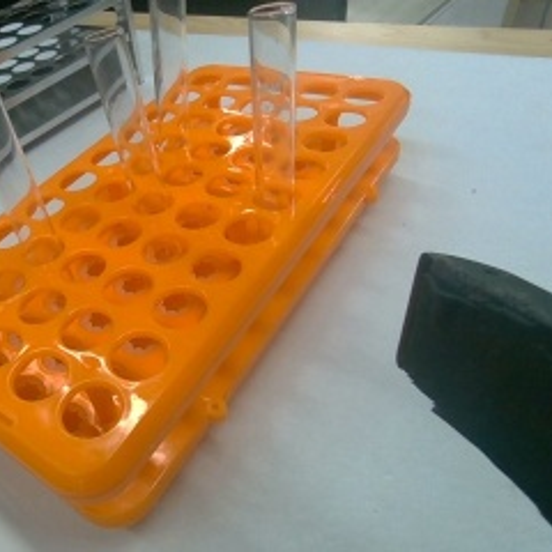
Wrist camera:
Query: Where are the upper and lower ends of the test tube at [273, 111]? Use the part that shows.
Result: [270, 3] and [276, 208]
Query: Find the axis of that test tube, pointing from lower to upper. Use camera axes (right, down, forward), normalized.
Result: [-0.02, -0.78, -0.63]
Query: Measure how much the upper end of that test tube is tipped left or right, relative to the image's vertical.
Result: 2° left.
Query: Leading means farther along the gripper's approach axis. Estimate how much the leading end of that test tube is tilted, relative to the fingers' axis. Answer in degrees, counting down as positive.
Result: 71
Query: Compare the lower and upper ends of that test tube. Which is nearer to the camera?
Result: Upper.
